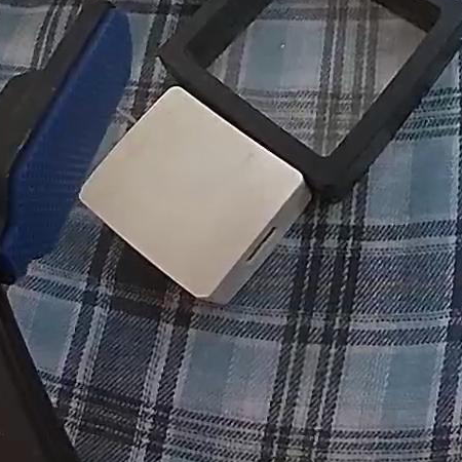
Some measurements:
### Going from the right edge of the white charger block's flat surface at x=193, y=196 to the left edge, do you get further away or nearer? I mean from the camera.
Further away.

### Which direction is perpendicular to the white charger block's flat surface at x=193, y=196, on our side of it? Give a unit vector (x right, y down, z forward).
x=-0.23, y=-0.18, z=-0.95

